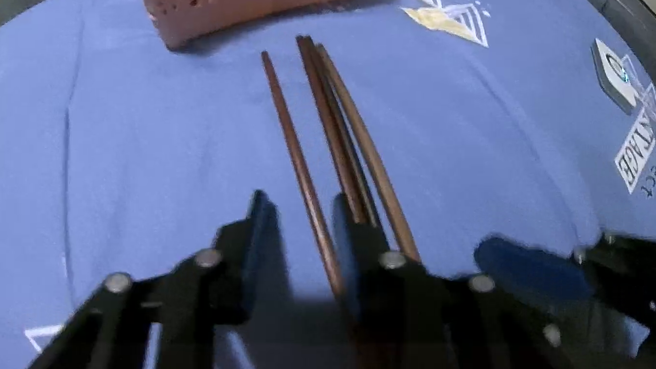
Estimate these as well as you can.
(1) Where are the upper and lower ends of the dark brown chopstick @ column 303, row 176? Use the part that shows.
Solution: column 263, row 51 and column 343, row 299
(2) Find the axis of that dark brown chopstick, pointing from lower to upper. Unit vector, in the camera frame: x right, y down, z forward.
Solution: x=-0.32, y=-0.89, z=0.34
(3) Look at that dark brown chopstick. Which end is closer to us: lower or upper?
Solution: Lower.
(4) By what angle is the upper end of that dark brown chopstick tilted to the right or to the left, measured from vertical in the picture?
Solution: 18 degrees left.
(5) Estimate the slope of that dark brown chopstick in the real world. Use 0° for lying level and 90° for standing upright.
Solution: 1 degree.
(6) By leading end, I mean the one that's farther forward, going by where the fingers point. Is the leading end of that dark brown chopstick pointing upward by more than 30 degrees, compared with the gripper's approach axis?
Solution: Yes.
